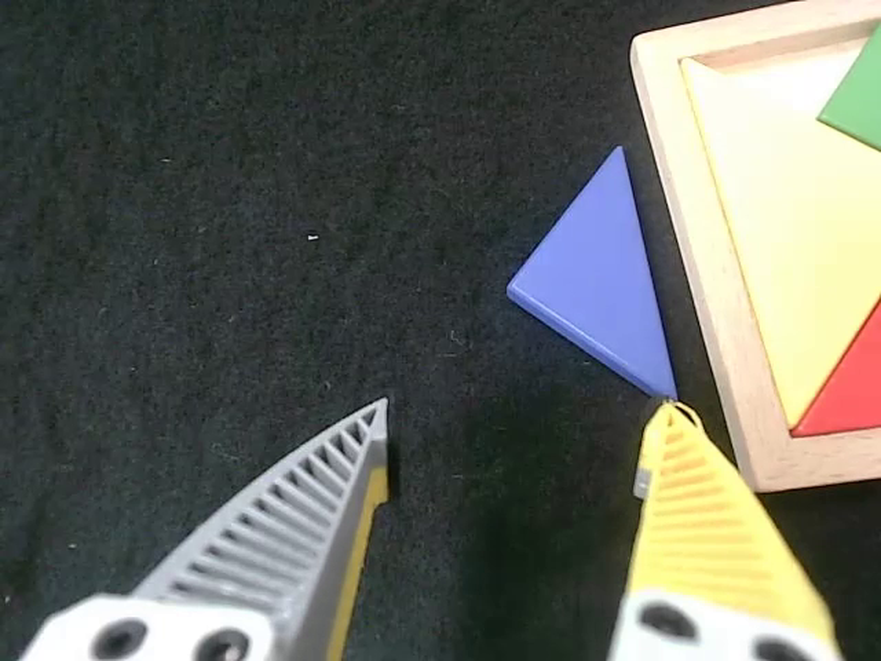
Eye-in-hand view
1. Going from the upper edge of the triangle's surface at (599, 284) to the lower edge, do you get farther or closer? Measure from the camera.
closer
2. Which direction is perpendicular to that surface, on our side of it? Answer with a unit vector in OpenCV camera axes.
x=-0.12, y=-0.28, z=-0.95
